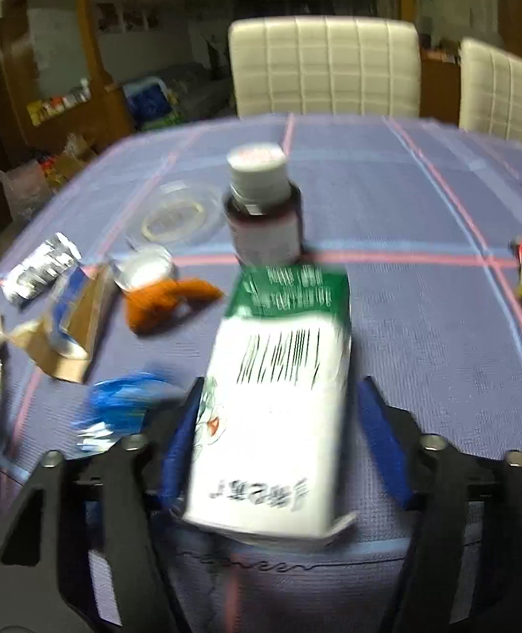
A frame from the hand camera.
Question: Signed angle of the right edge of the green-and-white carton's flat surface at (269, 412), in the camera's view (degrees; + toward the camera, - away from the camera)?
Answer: 8

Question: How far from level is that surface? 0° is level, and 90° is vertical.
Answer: 2 degrees

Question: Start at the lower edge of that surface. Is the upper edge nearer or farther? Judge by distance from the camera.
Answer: farther

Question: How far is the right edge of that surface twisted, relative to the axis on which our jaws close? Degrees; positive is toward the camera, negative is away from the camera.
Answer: 5

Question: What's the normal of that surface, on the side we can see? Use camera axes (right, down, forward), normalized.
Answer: x=-0.15, y=-0.58, z=-0.80

